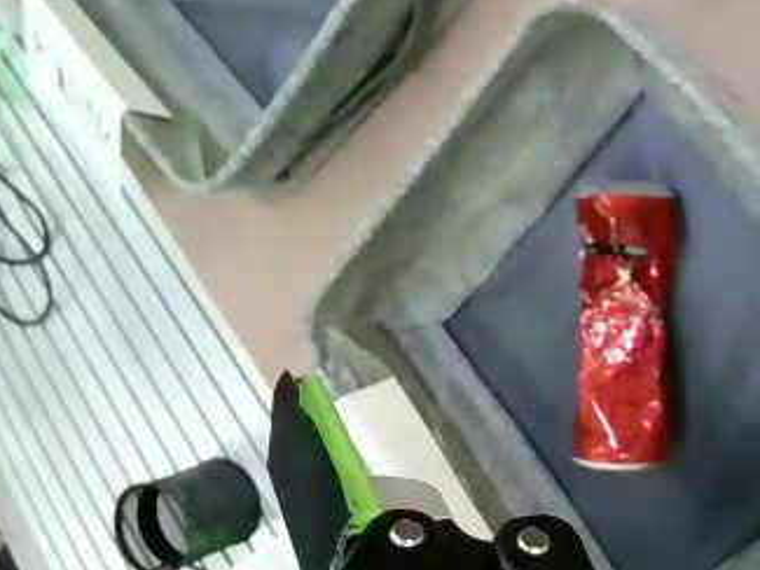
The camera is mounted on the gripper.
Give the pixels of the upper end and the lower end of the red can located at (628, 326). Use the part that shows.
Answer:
(629, 185) and (615, 467)
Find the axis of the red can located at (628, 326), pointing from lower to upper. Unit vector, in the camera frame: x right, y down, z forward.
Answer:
[0.03, -1.00, -0.01]
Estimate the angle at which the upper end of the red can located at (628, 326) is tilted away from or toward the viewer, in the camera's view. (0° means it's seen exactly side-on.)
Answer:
Toward by 3°.
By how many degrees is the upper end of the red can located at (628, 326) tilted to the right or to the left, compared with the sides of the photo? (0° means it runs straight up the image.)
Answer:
Right by 3°.
